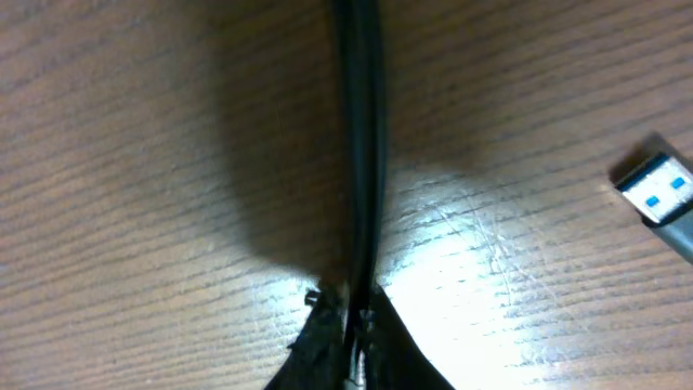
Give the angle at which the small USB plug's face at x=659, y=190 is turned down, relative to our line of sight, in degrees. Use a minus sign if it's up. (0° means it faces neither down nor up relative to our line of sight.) 23
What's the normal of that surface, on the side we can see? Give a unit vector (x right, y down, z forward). [-0.30, 0.37, -0.88]
